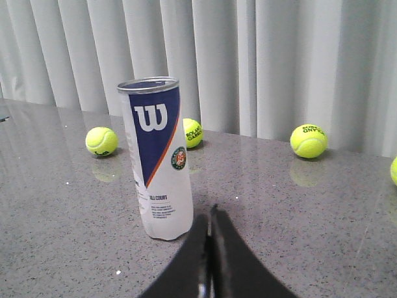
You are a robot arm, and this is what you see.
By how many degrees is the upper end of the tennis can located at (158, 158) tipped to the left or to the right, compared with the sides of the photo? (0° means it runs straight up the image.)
to the left by 10°
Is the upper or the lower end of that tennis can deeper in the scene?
the lower end
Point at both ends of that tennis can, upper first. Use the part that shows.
(144, 78) and (172, 239)
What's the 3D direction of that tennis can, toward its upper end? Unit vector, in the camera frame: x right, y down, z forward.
[-0.10, -0.89, -0.44]
